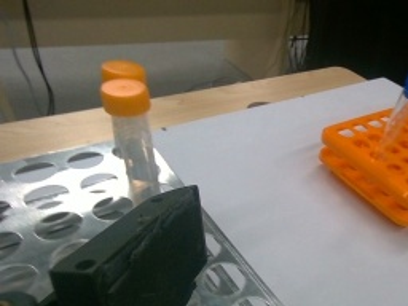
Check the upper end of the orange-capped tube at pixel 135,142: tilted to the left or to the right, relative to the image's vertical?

Left.

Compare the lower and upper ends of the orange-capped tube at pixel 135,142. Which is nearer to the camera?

Upper.

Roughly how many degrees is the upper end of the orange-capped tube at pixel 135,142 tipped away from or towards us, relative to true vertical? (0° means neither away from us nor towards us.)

Away by 1°.

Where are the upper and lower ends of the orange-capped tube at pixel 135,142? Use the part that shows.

121,80 and 148,201

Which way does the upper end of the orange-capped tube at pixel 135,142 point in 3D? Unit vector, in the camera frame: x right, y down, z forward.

(-0.05, -0.82, -0.56)

